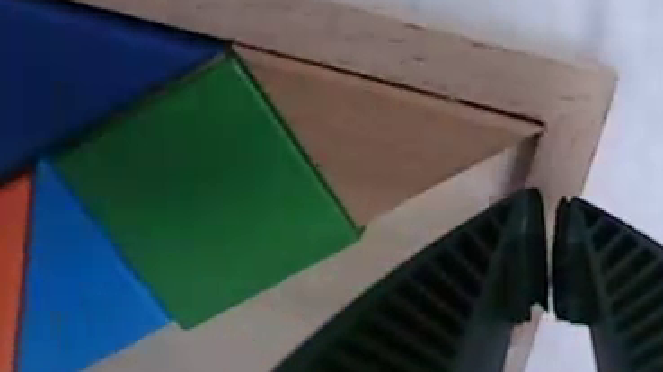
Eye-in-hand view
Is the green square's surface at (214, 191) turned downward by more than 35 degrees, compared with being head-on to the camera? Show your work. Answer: Normal (right, down, forward): [-0.18, 0.41, -0.89]
Result: no
